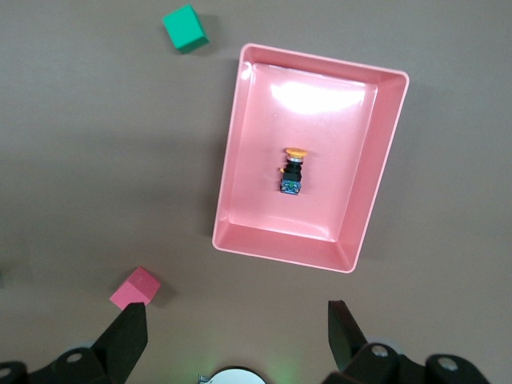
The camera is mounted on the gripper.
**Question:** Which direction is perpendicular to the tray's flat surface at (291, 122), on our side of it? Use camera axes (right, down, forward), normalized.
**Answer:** [-0.07, 0.27, -0.96]

